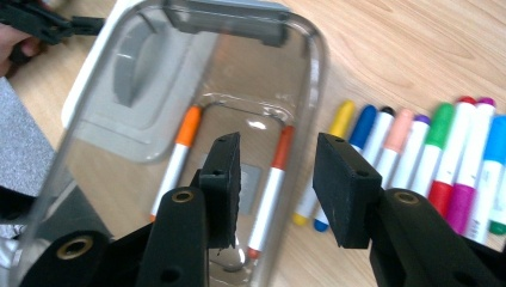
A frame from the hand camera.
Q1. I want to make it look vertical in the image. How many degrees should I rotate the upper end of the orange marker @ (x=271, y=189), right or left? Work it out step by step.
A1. Ends: upper (x=290, y=125); lower (x=250, y=257)
Result: Turn it left by 17°.

